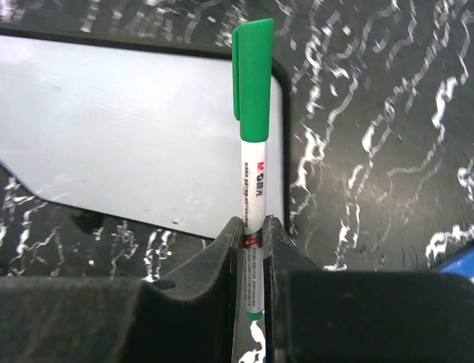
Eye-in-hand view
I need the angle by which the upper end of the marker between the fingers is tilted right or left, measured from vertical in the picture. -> left by 1 degree
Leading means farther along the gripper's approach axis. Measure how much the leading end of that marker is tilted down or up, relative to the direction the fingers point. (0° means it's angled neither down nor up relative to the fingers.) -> up by 67 degrees
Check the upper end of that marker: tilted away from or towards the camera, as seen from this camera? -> towards the camera
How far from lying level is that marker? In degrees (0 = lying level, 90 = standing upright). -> 31 degrees
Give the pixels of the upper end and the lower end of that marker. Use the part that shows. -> (250, 19) and (255, 320)
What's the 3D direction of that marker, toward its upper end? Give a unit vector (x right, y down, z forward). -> x=-0.04, y=-0.89, z=-0.45
